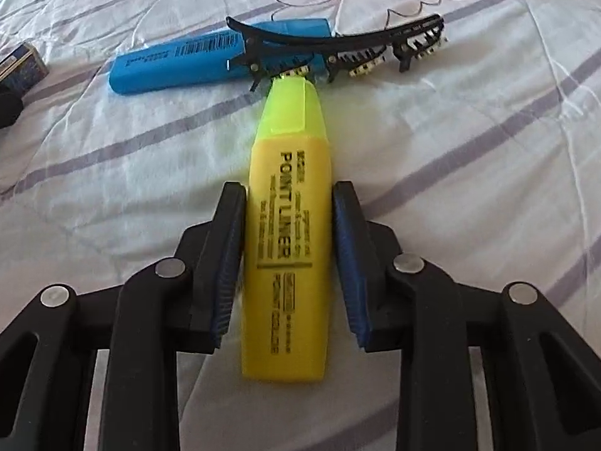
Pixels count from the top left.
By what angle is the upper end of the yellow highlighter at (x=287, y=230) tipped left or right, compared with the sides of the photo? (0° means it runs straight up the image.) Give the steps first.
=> Ends: upper (x=292, y=76); lower (x=282, y=381)
Result: Right by 2 degrees.
